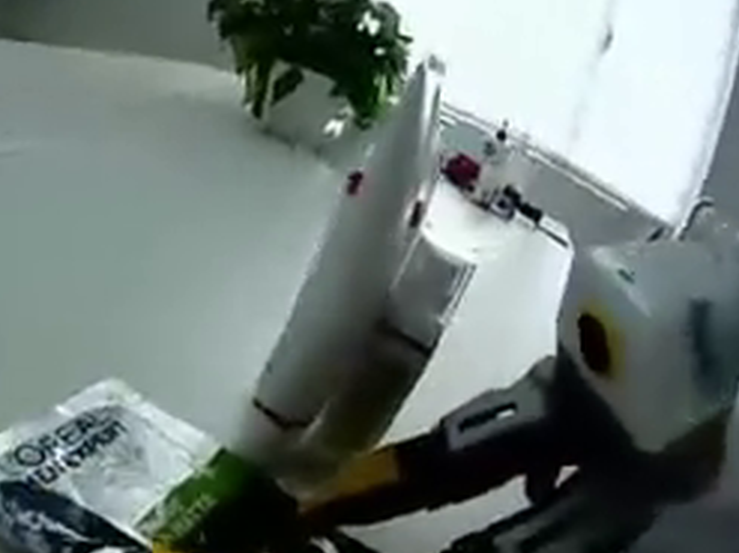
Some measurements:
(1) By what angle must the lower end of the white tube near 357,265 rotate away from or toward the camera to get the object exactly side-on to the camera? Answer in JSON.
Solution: {"turn": "toward", "degrees": 21}
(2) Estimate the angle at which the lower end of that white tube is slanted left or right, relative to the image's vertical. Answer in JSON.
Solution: {"direction": "left", "degrees": 25}
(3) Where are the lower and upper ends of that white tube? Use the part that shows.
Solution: 252,459 and 439,61
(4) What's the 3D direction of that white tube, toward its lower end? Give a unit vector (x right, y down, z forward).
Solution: (-0.44, 0.84, 0.32)
